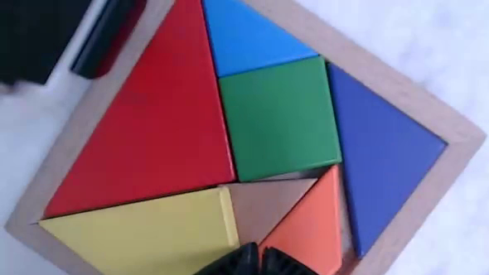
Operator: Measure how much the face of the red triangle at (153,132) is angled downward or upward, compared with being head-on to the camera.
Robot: 2 degrees up
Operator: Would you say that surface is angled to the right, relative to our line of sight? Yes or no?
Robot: No
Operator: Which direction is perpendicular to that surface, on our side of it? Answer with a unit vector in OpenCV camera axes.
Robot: (-0.16, -0.02, -0.99)
